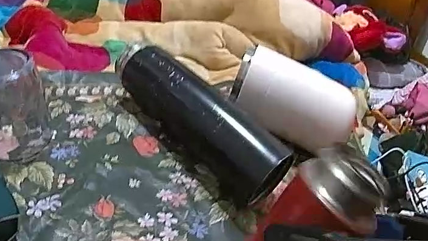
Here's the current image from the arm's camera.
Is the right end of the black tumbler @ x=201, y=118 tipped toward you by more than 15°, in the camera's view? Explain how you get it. Ends: right x=274, y=188; left x=123, y=52
Axis, left to right (right, down, forward): x=0.69, y=0.60, z=-0.41
Result: Yes.
